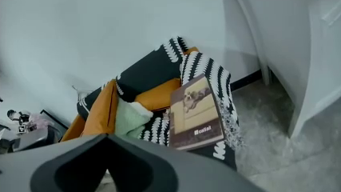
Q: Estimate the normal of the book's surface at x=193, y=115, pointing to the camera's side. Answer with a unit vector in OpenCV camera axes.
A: x=-0.63, y=-0.50, z=-0.59
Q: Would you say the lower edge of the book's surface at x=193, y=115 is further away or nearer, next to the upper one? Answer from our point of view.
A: nearer
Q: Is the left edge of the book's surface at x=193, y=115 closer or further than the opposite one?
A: further
